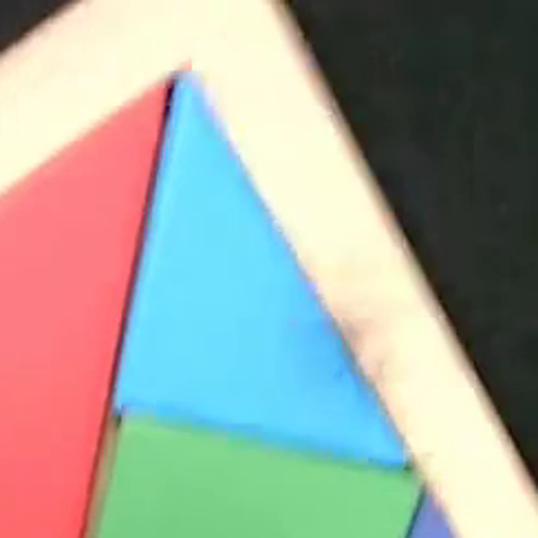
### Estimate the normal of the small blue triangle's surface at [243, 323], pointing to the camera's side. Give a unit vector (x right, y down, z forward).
x=0.06, y=0.18, z=-0.98

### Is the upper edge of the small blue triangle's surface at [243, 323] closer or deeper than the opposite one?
Closer.

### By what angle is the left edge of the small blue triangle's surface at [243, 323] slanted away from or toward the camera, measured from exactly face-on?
2 deg toward the camera.

